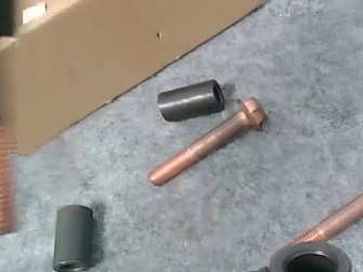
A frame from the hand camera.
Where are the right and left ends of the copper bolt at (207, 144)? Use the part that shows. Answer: (262, 107) and (151, 182)
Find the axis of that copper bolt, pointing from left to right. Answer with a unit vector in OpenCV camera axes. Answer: (0.79, -0.57, -0.22)
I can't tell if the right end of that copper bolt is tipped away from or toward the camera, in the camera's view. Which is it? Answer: toward
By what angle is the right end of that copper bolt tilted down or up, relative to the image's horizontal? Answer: 34° up
